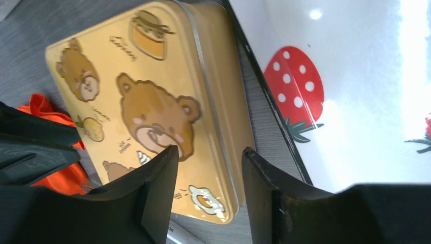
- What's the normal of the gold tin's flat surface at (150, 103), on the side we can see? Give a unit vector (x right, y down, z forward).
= (-0.47, 0.42, -0.77)
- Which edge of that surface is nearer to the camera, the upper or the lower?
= Upper.
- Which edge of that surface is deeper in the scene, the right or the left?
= Left.
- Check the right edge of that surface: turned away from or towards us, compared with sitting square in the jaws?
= Towards.
